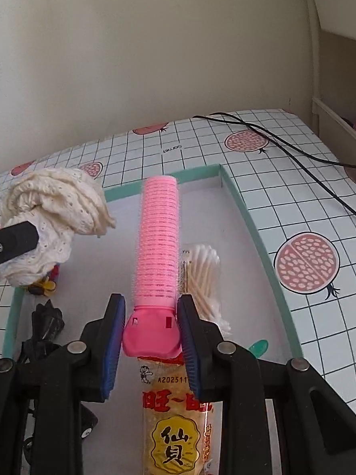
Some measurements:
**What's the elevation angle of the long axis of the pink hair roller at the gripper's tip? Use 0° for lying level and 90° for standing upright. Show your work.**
Ends: lower [152, 358]; upper [161, 176]
Axis, upper to lower (right, down, forward): x=-0.01, y=0.92, z=-0.39
Up: x=-0.17, y=-0.62, z=-0.76
Result: 16 deg.

